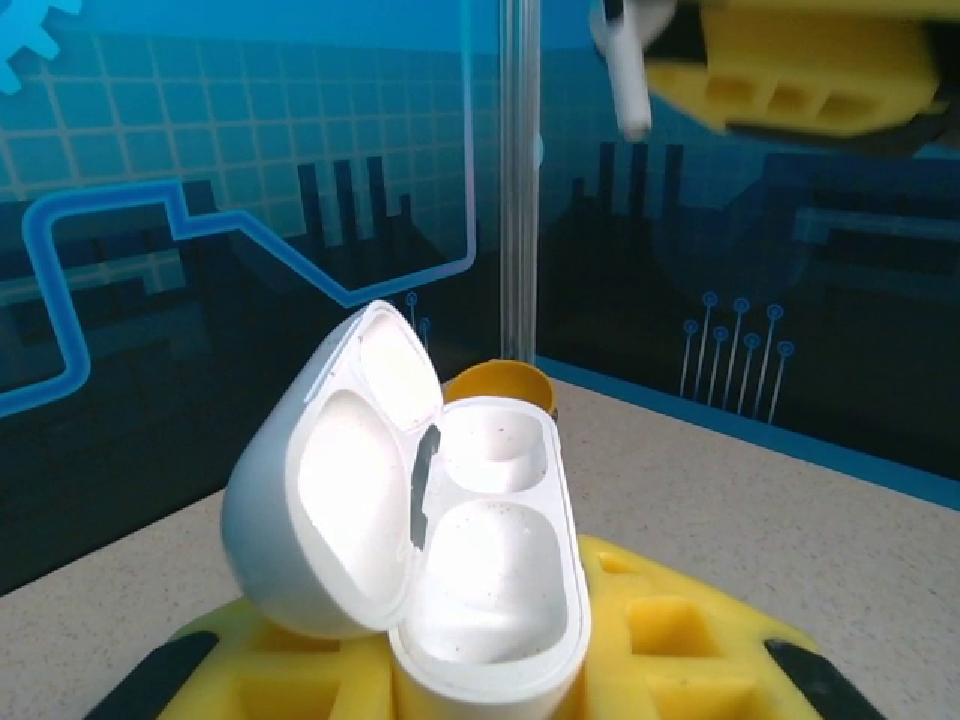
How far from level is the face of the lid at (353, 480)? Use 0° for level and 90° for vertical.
62 deg
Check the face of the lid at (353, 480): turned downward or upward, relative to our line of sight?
upward
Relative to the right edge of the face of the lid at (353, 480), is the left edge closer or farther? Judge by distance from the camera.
closer
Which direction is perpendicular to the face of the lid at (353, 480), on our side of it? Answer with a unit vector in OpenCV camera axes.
[0.87, -0.44, -0.23]
